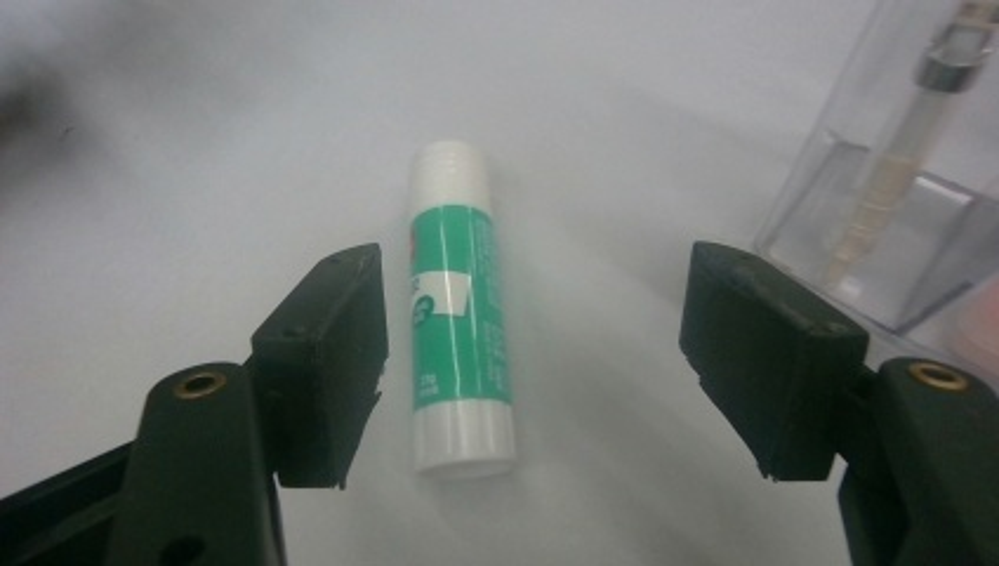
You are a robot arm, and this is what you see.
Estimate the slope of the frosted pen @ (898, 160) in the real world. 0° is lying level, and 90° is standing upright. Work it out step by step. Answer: Ends: lower (830, 286); upper (988, 0)
Axis, upper to lower (right, down, forward): [-0.03, 0.79, 0.61]
Up: [-0.14, -0.47, -0.87]
Result: 64°
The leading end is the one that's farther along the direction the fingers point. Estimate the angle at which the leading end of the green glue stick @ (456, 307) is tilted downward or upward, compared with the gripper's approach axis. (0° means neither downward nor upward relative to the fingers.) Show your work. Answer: Ends: upper (448, 142); lower (465, 477)
Axis, lower to upper (right, down, forward): [-0.09, -0.87, 0.49]
Fingers: [-0.01, -0.31, 0.95]
Result: up by 43°
